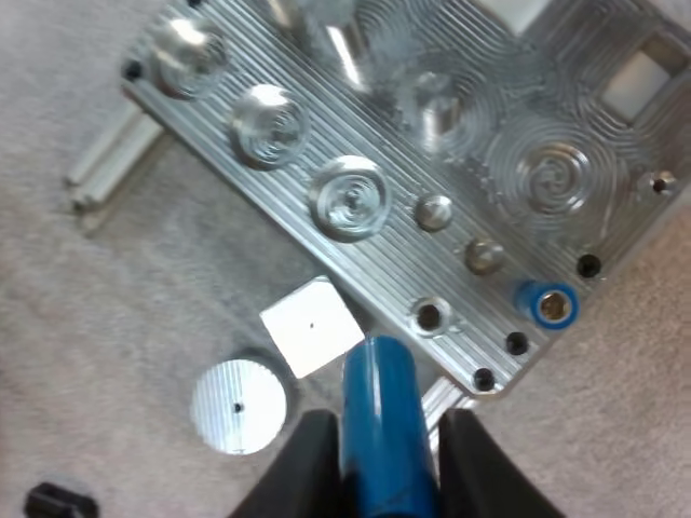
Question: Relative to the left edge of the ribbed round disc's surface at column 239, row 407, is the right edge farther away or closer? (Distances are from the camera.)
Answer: Closer

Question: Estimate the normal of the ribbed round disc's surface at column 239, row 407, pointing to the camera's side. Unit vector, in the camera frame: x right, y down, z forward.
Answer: x=-0.14, y=-0.03, z=-0.99

